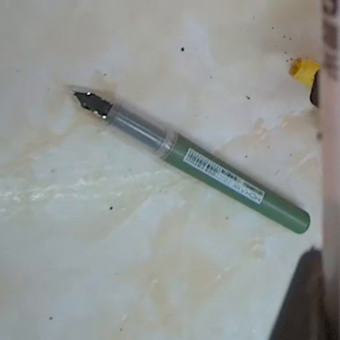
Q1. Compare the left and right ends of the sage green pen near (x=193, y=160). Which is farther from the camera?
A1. Right.

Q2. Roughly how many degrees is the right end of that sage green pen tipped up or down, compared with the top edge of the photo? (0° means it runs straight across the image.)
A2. 30° down.

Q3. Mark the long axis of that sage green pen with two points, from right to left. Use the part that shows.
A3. (x=309, y=226) and (x=74, y=92)

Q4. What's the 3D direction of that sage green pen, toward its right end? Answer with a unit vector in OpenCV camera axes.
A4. x=0.84, y=0.46, z=0.30

